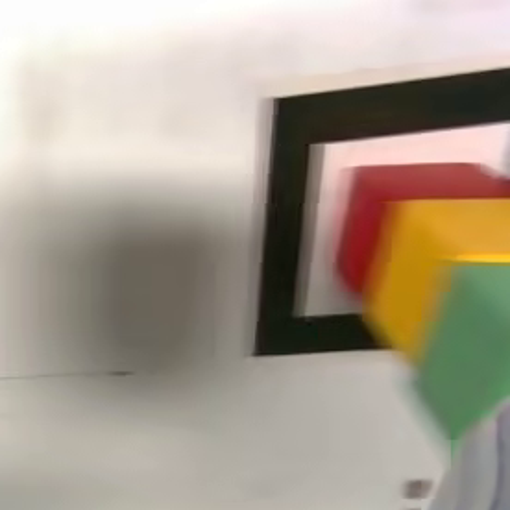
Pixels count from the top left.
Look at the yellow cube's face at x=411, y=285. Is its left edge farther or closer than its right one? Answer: farther
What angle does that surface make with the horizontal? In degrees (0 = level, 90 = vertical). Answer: 90°
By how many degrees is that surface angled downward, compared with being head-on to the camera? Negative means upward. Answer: 4
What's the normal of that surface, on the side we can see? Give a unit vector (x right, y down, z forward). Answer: x=-0.97, y=0.03, z=-0.24
